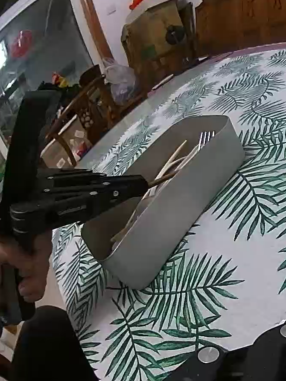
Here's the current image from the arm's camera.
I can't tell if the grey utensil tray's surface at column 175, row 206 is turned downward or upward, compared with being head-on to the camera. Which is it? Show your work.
Normal (right, down, forward): x=0.40, y=0.16, z=-0.90
Result: downward
